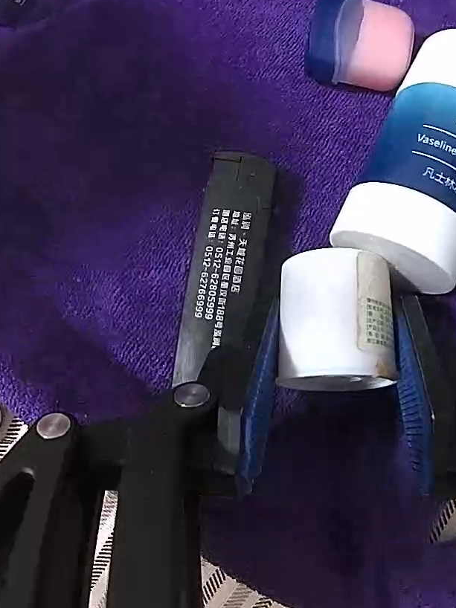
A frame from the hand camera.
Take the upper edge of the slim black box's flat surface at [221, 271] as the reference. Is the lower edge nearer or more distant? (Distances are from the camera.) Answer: Nearer
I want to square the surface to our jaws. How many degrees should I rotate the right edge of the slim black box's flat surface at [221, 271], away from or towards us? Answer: Turn it towards us by 7 degrees
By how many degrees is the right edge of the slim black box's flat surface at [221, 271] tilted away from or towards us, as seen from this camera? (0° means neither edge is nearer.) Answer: Towards by 7 degrees
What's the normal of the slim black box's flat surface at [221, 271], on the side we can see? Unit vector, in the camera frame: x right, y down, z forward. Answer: [-0.10, -0.14, -0.99]
